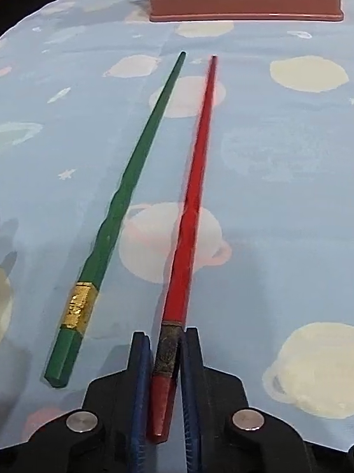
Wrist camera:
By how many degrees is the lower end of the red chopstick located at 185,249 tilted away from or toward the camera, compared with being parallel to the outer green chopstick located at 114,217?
1° toward the camera.
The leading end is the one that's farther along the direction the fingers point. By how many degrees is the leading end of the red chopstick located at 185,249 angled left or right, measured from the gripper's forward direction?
10° right.
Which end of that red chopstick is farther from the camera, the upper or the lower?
The upper end.
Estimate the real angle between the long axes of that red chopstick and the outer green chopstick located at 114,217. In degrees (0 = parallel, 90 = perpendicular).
3°.
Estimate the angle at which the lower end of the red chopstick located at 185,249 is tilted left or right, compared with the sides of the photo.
9° left.
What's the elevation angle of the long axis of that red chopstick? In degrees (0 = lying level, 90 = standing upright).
1°.
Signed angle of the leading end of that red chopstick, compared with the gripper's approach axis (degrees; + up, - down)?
36
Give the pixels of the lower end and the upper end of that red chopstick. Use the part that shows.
153,442 and 214,55
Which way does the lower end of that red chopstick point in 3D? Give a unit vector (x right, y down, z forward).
[-0.13, 0.75, -0.64]
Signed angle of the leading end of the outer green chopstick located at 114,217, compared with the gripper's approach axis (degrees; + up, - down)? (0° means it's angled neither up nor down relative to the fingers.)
37
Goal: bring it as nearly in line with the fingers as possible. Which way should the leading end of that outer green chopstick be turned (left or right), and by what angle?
Turn it 14° left.
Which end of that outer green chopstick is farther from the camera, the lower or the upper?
The upper end.
